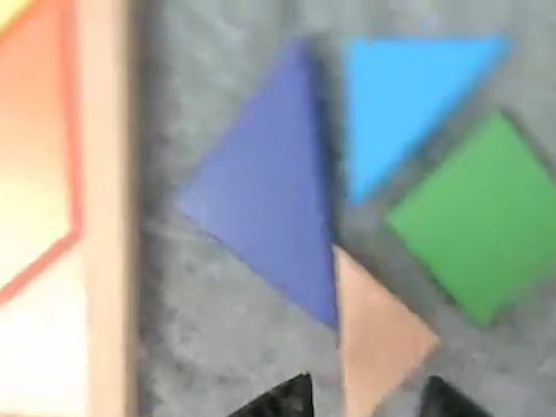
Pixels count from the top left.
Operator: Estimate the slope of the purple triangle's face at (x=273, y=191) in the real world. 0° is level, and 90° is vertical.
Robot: 1°
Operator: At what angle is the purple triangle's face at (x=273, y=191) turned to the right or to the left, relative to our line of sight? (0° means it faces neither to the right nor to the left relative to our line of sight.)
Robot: Left by 6°
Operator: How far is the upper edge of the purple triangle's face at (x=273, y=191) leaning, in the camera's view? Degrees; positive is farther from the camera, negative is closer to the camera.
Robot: -5
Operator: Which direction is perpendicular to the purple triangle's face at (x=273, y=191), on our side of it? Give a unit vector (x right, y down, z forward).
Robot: x=-0.09, y=0.12, z=-0.99
